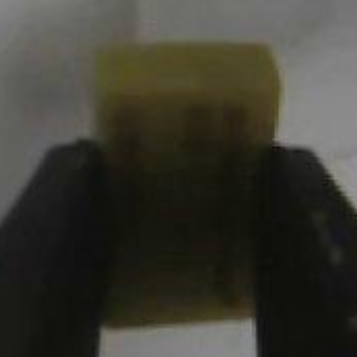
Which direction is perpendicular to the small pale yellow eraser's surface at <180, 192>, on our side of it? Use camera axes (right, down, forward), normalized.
[0.13, 0.52, -0.84]
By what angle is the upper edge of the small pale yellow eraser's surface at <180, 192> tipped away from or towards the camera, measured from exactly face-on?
towards the camera by 33°
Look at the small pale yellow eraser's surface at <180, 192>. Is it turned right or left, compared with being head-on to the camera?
right
